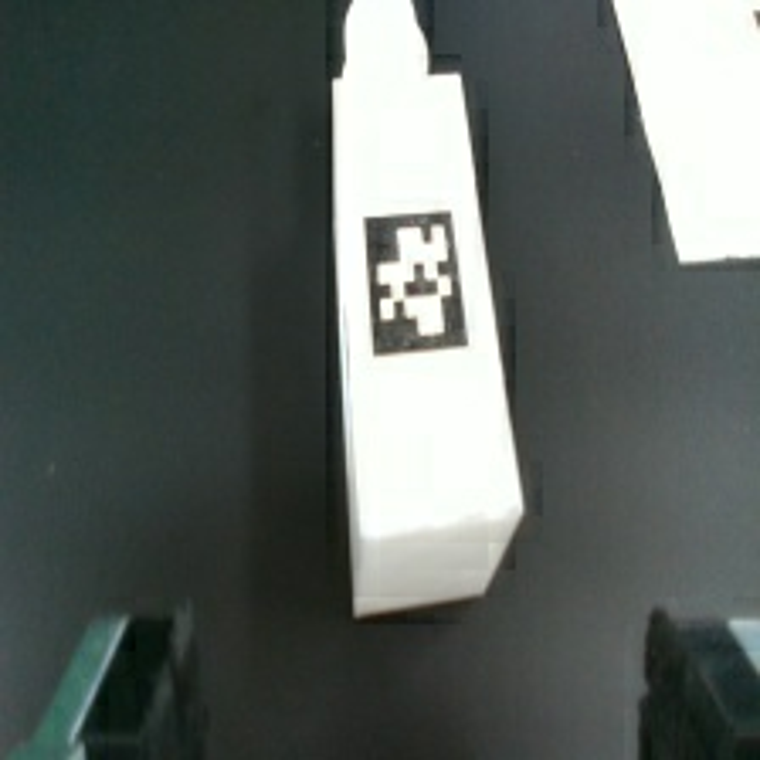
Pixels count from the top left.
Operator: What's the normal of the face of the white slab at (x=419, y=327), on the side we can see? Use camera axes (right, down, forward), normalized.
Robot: (0.05, -0.48, -0.87)
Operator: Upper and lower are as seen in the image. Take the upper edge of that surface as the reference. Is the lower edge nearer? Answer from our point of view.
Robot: yes
